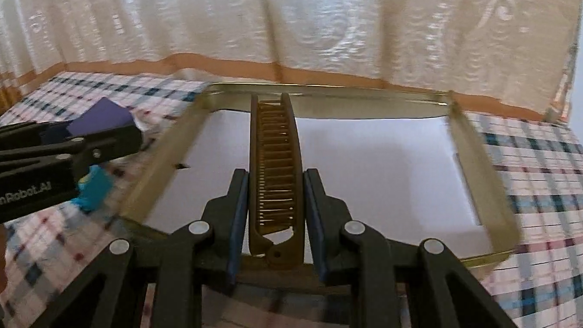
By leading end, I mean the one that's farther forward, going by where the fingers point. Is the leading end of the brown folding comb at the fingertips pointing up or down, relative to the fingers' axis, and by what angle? up by 33 deg
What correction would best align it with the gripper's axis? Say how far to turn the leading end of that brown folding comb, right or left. 0 deg
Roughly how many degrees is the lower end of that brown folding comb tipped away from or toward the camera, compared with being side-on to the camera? toward the camera by 30 deg
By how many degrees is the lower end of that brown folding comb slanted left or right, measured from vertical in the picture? 0 deg
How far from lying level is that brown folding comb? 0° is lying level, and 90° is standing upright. 12 deg
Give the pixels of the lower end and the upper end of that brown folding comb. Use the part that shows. (275, 268) and (275, 93)
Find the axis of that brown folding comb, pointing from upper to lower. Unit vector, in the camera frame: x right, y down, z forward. x=0.04, y=0.87, z=-0.50
